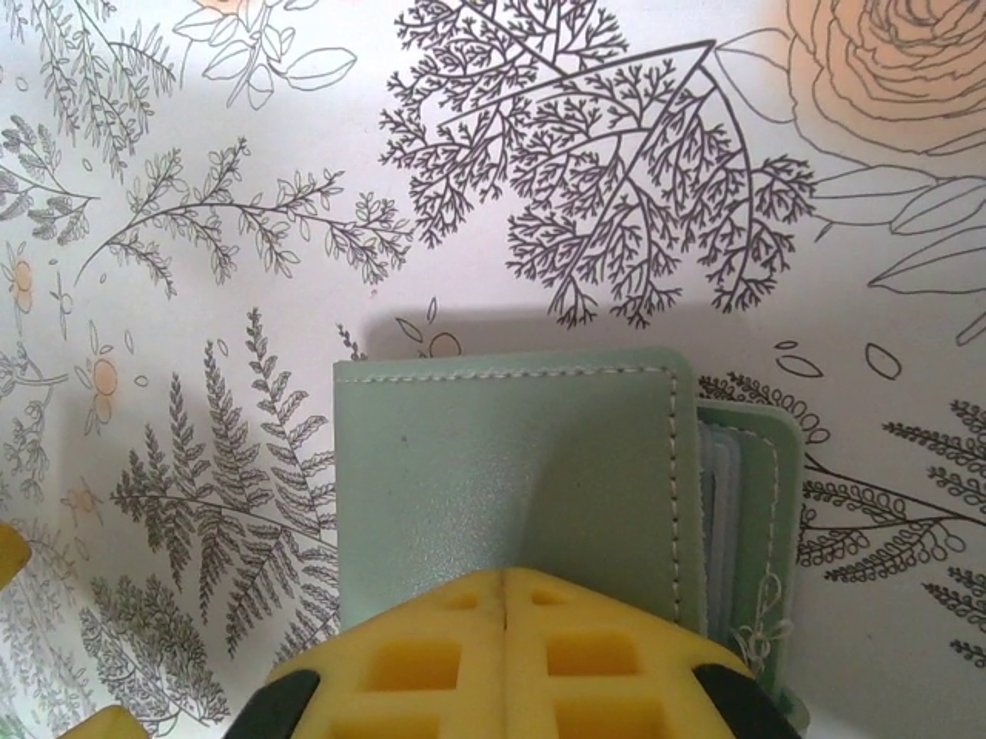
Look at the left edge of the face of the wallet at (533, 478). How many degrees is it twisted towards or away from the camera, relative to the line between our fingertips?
25° away

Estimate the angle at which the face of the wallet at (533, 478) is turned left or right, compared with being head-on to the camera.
22° left

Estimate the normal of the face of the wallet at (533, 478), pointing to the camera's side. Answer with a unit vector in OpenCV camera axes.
(-0.43, 0.04, -0.90)

